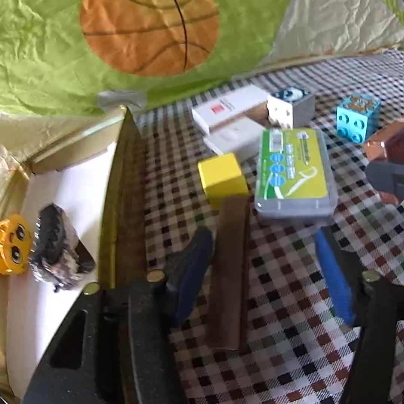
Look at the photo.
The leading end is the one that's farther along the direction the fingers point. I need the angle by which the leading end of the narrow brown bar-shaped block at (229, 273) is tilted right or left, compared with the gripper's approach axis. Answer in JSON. {"direction": "left", "degrees": 1}
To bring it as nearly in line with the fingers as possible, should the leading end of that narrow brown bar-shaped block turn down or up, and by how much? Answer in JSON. {"turn": "down", "degrees": 29}
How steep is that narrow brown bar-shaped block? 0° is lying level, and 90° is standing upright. 3°
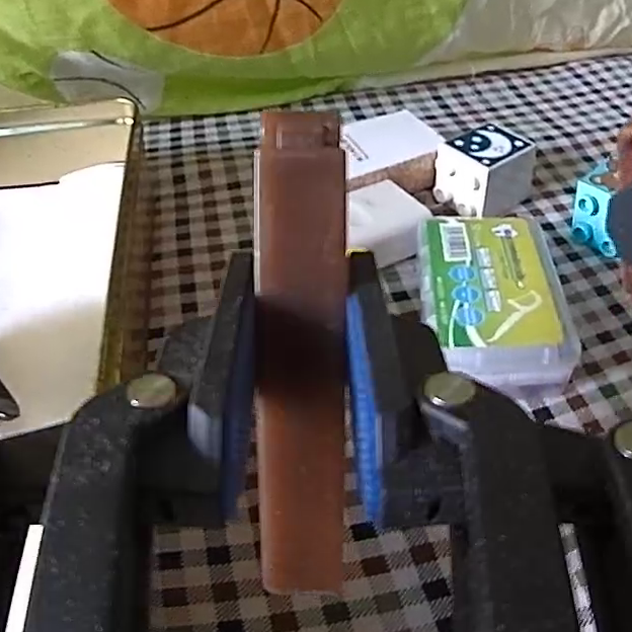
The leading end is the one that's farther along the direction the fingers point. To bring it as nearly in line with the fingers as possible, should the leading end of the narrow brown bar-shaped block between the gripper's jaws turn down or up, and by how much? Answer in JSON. {"turn": "down", "degrees": 68}
